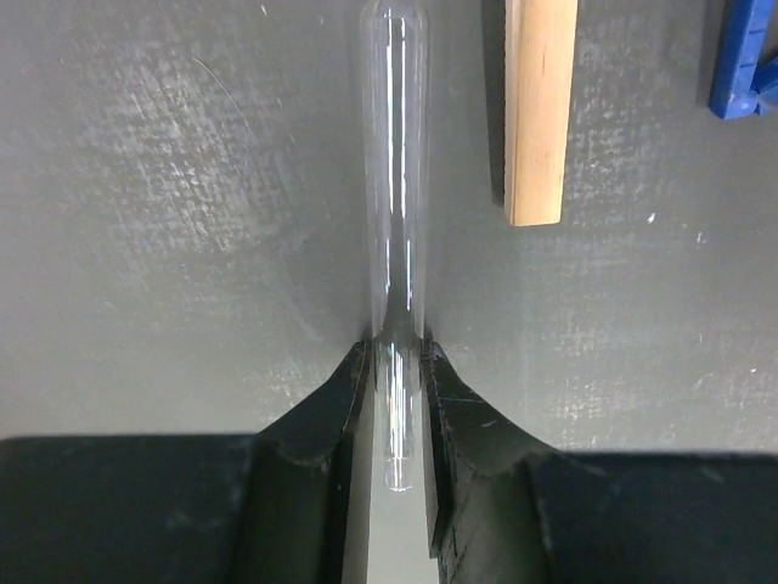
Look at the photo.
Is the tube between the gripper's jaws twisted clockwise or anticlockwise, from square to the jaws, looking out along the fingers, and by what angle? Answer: 0°
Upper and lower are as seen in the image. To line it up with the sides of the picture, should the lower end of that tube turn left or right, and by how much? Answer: turn it 1° left
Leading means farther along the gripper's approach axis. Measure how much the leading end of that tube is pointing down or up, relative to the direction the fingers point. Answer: 71° up
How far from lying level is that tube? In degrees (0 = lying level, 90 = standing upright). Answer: 1°
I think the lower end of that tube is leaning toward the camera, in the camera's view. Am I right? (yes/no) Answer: no
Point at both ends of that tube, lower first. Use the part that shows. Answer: [399, 490] and [393, 0]
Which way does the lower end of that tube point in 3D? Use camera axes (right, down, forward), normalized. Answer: [0.02, 0.86, 0.51]
